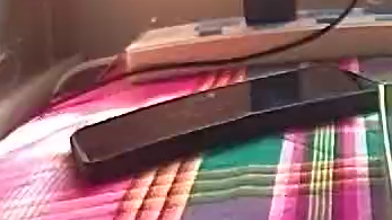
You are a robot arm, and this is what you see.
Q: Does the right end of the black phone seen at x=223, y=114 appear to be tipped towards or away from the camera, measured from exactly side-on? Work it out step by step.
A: Ends: right x=377, y=82; left x=74, y=160
Axis, left to right (right, down, forward): (0.95, -0.22, 0.23)
Result: Away
